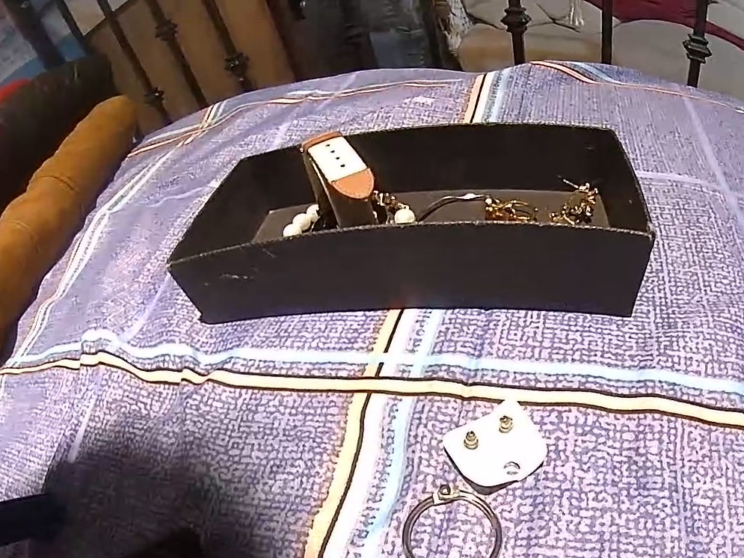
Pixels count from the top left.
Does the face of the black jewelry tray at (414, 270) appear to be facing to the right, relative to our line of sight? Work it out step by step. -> Normal (right, down, forward): x=-0.19, y=0.67, z=-0.72
Result: Nope
